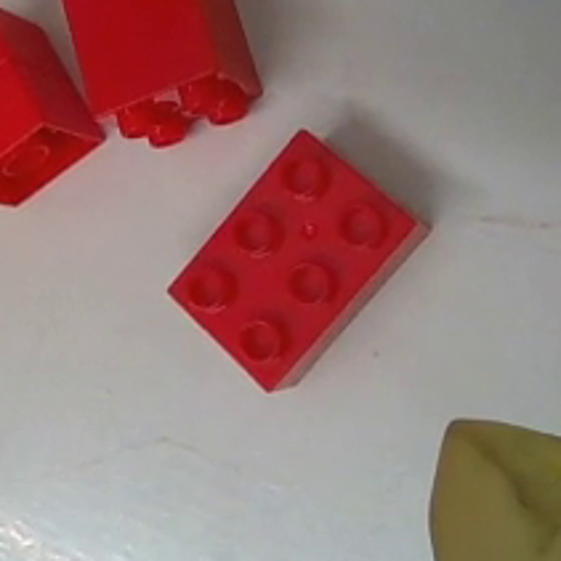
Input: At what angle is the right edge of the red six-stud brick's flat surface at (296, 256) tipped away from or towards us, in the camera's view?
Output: towards us by 15°
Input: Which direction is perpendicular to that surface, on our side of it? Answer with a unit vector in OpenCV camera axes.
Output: x=-0.27, y=-0.03, z=-0.96
